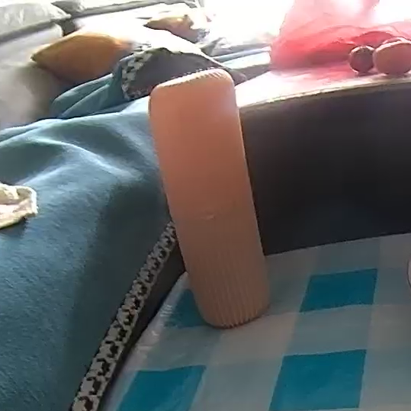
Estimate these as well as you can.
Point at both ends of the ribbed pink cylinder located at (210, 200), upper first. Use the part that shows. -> (187, 75) and (240, 325)
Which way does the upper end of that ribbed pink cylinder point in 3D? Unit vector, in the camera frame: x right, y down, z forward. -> [-0.25, -0.93, -0.28]
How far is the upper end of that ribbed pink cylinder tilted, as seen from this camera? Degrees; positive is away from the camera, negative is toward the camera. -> -17
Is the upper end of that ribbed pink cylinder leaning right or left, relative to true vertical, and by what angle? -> 3° right
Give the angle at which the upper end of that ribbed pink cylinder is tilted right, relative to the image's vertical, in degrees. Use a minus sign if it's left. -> -12
